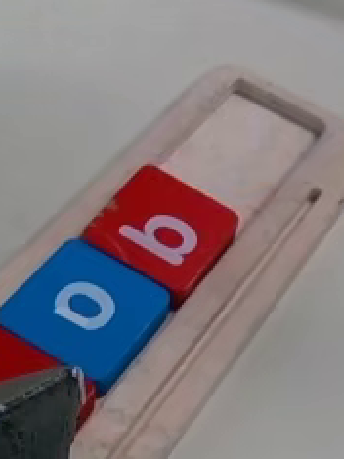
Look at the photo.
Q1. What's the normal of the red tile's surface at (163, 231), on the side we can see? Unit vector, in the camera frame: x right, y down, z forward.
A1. [0.10, -0.59, -0.80]

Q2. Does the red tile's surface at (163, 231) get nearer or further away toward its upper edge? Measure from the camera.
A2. further away

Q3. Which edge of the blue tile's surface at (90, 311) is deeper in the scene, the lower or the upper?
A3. upper

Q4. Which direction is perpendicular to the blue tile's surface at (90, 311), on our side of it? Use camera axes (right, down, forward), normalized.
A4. [0.11, -0.63, -0.77]

